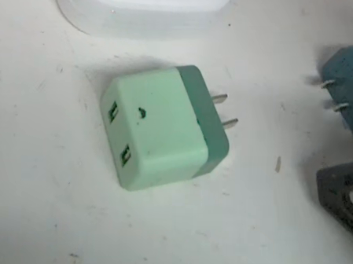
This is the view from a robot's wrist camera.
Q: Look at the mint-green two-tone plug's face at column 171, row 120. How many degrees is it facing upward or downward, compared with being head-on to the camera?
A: Up by 26°.
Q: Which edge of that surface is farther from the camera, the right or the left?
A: Right.
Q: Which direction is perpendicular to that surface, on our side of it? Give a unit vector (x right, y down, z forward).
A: (0.37, -0.40, -0.84)
